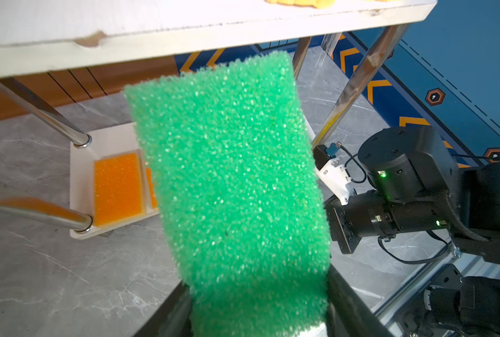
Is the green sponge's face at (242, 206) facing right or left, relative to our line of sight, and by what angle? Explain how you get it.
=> Normal (right, down, forward): [0.08, -0.01, -1.00]
Result: right by 2 deg
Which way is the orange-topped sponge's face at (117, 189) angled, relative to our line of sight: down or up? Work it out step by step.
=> Normal (right, down, forward): [0.10, -0.43, -0.90]
Result: up
